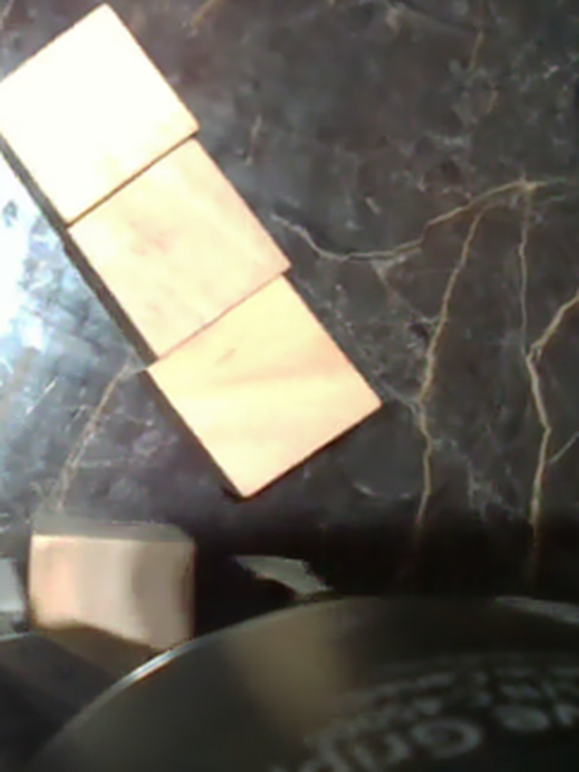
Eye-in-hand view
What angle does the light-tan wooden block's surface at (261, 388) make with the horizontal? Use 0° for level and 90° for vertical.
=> 1°
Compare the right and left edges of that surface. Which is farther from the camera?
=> right
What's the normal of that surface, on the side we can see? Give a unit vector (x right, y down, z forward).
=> x=0.22, y=-0.01, z=-0.98
